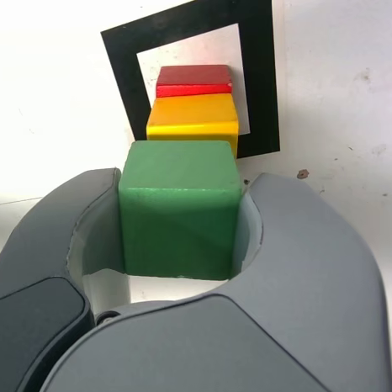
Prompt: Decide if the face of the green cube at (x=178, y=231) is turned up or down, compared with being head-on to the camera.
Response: down

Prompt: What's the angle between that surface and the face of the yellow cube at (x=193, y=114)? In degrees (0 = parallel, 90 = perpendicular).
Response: 80 degrees

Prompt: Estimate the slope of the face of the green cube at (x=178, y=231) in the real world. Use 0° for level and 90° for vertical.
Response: 11 degrees

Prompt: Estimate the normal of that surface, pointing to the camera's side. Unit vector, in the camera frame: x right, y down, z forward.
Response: [0.01, 0.41, -0.91]

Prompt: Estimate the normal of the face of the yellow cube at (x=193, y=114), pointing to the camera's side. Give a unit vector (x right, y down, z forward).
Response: [0.00, -0.82, -0.57]

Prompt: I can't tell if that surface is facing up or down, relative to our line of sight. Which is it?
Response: up

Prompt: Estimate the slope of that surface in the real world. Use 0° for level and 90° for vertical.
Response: 89 degrees

